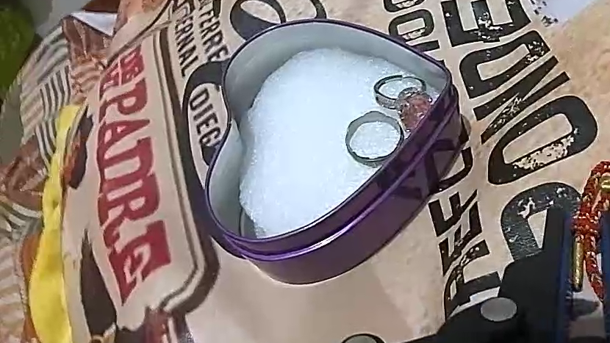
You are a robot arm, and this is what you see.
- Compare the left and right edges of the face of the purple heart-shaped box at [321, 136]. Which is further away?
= The left edge.
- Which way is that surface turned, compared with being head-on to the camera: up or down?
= Up.
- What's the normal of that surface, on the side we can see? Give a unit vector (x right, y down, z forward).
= [-0.41, -0.50, -0.77]
